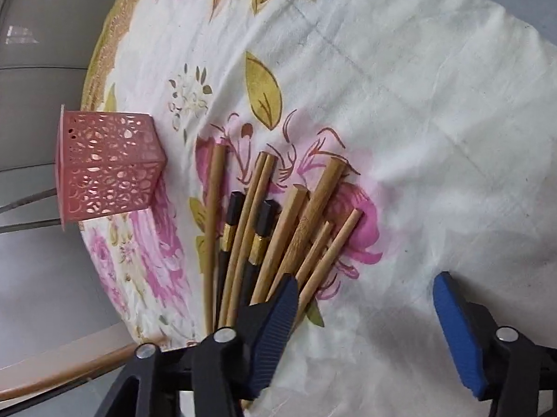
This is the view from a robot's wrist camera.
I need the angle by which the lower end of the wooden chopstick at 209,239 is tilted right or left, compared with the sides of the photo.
Left by 3 degrees
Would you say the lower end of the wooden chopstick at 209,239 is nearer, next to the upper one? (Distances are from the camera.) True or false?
False
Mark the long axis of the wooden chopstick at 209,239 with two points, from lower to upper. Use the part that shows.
210,334 and 220,144
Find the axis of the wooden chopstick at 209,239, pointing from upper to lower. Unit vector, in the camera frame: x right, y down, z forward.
[-0.17, 0.93, 0.32]
